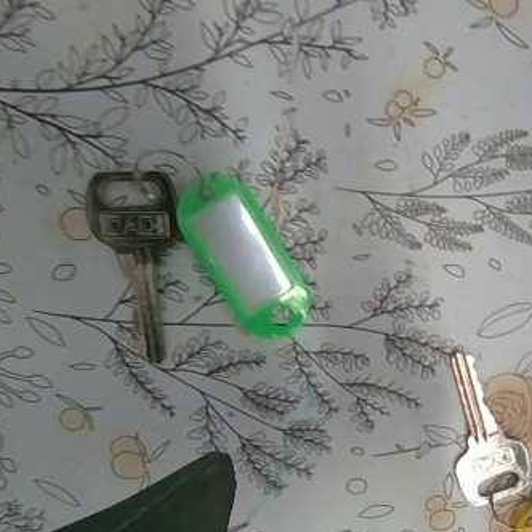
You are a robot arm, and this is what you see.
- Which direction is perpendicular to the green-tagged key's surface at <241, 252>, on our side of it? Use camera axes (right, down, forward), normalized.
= [0.03, 0.07, -1.00]
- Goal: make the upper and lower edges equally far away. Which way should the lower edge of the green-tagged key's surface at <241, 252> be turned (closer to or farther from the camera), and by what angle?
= Turn it 3 degrees closer to the camera
